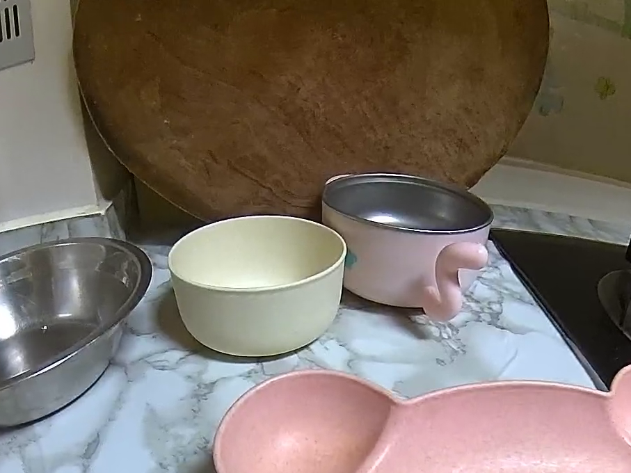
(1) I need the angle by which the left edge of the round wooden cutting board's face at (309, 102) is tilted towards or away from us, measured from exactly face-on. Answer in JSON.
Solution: {"direction": "towards", "degrees": 11}
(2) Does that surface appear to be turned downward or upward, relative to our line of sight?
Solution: Down.
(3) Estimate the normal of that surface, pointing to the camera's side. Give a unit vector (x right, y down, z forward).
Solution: x=0.19, y=0.44, z=-0.88
